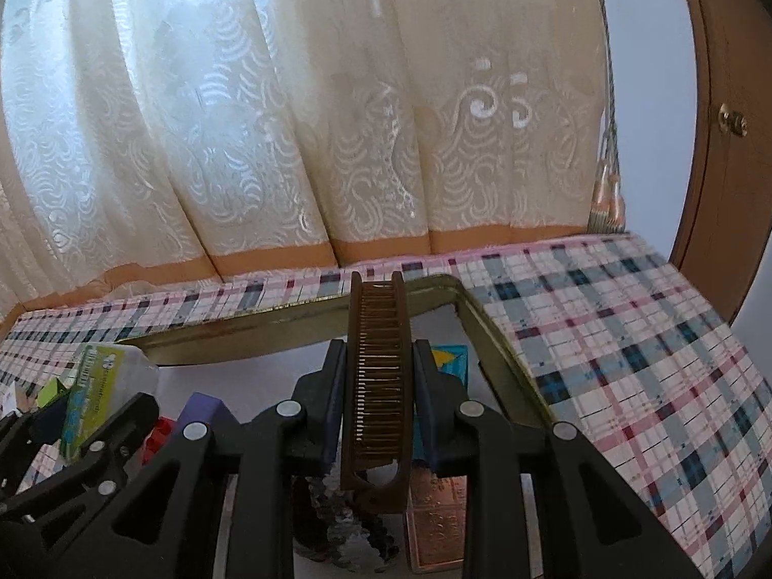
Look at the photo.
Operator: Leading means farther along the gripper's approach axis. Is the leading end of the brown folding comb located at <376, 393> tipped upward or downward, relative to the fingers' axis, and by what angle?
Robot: Up by 34°.
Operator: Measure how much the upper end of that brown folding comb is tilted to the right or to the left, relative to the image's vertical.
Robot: Right by 2°.
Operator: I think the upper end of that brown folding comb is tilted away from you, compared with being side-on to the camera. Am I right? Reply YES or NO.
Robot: YES
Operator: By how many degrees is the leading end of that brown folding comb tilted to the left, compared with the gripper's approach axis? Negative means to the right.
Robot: -2
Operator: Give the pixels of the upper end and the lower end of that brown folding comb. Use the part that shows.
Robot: <379, 272> and <373, 513>
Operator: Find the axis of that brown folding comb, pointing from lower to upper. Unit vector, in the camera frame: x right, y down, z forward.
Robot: x=0.01, y=-0.80, z=0.61
